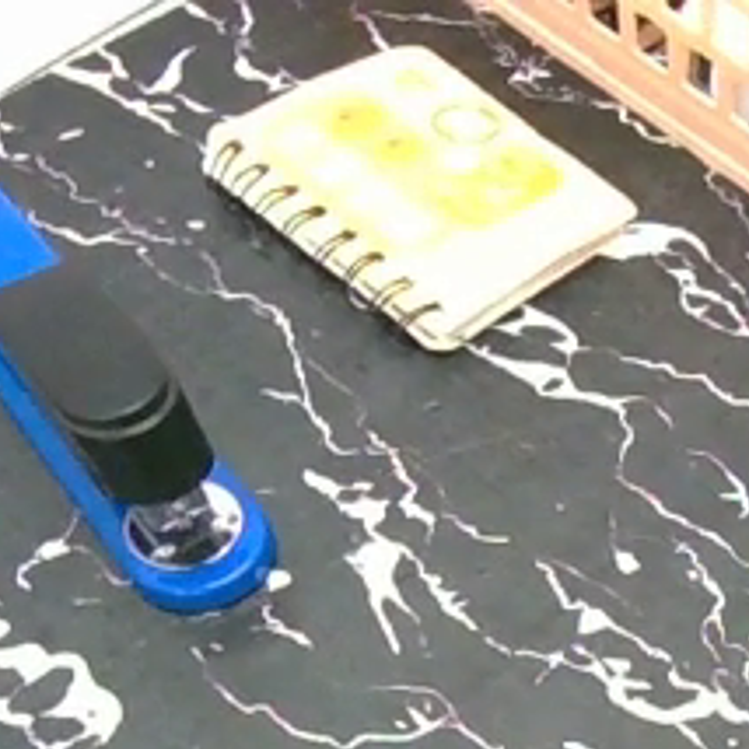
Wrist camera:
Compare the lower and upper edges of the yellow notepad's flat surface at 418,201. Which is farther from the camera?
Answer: the upper edge
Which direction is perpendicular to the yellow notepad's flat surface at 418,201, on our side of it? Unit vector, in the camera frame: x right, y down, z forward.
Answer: [-0.14, -0.68, -0.72]
